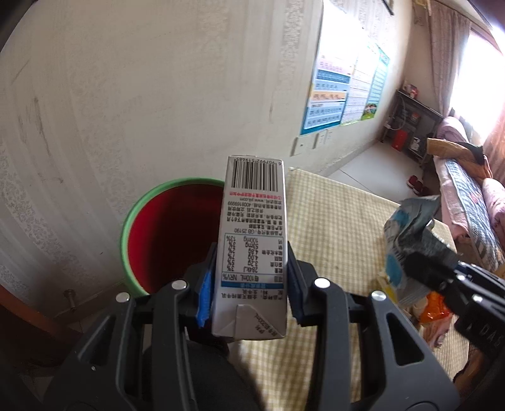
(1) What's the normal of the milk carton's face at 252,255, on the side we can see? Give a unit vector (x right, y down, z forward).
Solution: (0.08, -0.42, -0.90)
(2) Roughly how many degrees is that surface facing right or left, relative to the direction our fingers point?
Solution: right by 5 degrees
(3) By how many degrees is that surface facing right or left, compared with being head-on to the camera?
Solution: right by 5 degrees
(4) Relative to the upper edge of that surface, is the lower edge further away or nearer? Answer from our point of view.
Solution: nearer
